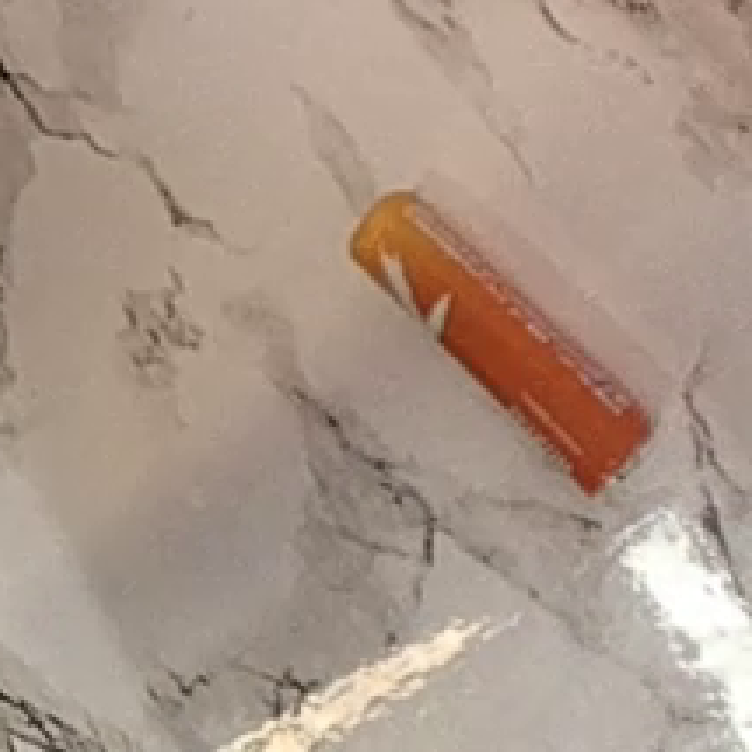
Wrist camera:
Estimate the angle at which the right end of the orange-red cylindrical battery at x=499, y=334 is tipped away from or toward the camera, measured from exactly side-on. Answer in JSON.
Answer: {"direction": "toward", "degrees": 11}
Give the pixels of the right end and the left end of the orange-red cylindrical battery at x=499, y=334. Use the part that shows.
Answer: x=627, y=460 and x=368, y=213
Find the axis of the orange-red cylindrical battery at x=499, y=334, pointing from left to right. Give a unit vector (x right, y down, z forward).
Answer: [0.70, 0.67, -0.24]
